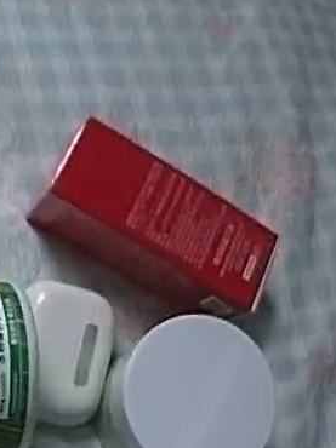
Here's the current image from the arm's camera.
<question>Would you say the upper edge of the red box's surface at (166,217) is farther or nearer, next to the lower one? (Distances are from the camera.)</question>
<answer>Farther</answer>
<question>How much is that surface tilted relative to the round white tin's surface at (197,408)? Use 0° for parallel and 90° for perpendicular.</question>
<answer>6 degrees</answer>
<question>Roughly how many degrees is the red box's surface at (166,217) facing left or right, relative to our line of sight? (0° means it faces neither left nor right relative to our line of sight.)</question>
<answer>26 degrees right</answer>
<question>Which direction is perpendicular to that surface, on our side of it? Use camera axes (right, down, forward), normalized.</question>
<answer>[0.42, -0.28, -0.86]</answer>
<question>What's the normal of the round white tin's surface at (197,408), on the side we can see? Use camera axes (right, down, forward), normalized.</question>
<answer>[0.36, -0.37, -0.85]</answer>
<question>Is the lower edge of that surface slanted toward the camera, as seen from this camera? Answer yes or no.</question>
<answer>Yes</answer>
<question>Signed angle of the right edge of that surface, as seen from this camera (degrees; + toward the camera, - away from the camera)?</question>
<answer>-24</answer>
